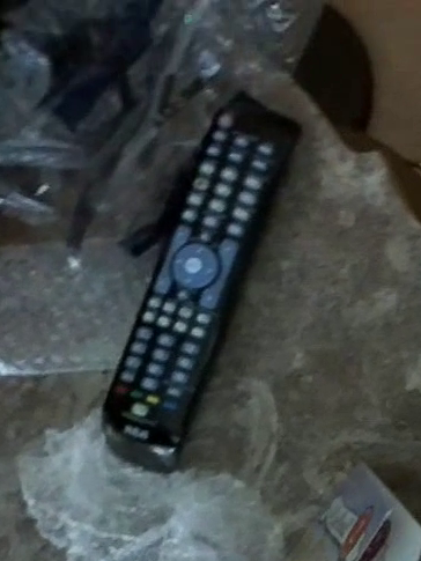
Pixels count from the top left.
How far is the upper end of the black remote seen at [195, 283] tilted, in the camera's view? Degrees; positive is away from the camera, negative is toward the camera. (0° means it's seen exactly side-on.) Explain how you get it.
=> Ends: upper [264, 104]; lower [125, 461]
Axis, lower to upper (right, down, forward): (0.36, -0.92, 0.13)
Result: 7
